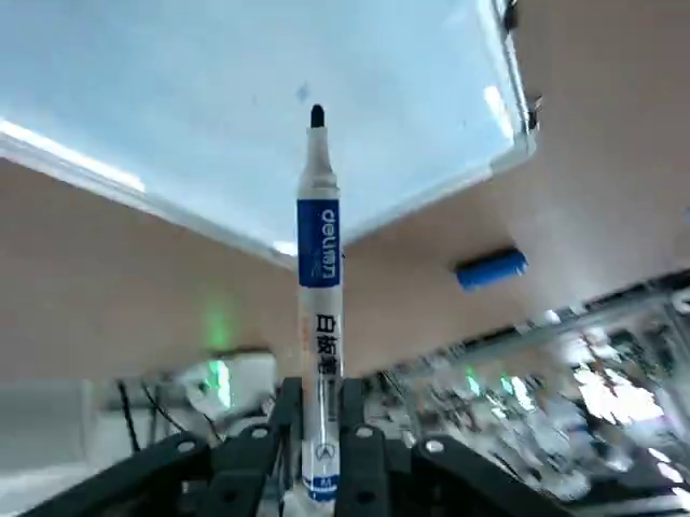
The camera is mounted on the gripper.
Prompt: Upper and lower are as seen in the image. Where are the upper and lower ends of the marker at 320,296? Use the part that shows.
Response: 317,104 and 323,501

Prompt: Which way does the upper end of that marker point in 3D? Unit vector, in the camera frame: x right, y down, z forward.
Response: x=-0.01, y=-1.00, z=-0.10

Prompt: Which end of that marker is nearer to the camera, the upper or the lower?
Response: Upper

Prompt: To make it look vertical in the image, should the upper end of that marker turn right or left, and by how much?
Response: Turn it 1 degree right

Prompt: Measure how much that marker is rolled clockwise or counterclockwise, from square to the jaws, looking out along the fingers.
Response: 0 degrees

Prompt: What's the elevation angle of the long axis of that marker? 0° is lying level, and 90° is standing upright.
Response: 58 degrees

